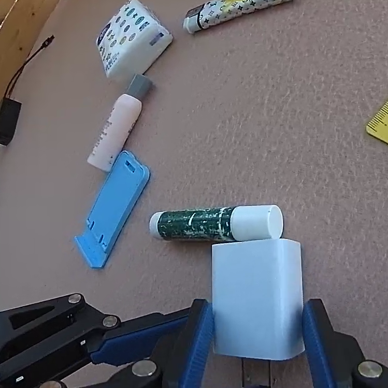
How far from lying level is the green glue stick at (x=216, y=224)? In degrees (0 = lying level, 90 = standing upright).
0 degrees
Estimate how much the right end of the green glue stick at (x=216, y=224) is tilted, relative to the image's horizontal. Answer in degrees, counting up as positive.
3
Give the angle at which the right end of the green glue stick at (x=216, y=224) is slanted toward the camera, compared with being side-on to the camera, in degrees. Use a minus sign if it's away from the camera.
37
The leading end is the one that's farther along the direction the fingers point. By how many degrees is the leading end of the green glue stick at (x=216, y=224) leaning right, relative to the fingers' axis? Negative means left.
-63
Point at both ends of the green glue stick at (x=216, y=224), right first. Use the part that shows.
(x=282, y=220) and (x=149, y=228)
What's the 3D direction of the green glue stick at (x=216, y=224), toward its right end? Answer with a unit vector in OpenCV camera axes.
[0.77, -0.10, -0.63]
